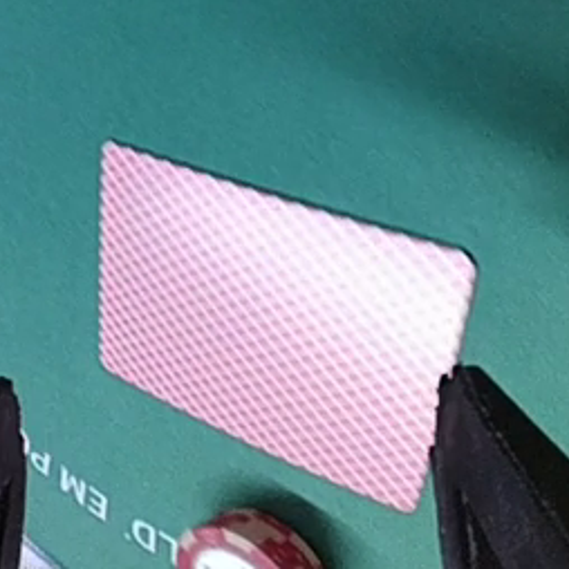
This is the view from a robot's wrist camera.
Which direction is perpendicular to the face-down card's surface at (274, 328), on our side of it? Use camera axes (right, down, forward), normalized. x=-0.51, y=0.37, z=-0.78
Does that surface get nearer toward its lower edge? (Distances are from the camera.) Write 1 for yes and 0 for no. 0
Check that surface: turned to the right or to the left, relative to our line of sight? Left.
